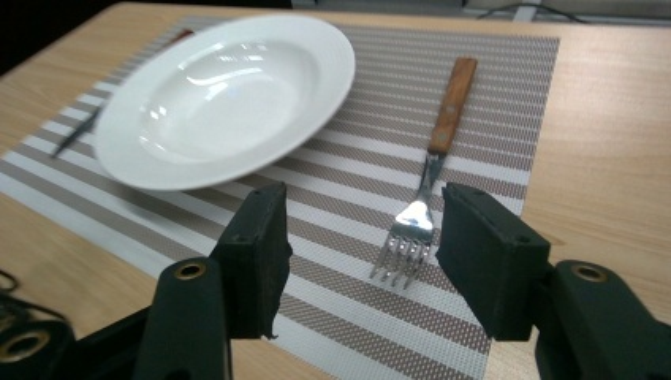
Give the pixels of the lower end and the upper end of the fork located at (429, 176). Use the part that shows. (393, 286) and (466, 57)
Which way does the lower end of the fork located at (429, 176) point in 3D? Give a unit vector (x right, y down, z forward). [-0.38, 0.80, -0.46]
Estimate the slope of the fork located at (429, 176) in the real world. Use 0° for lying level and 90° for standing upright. 3°
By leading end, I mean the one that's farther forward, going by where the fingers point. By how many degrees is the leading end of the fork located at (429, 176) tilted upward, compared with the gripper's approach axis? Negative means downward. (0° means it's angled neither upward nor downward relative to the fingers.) 42
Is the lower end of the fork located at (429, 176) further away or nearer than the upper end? nearer
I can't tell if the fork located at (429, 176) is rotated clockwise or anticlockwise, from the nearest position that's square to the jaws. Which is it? clockwise
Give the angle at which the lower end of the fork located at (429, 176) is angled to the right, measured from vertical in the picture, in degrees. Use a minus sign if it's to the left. -18
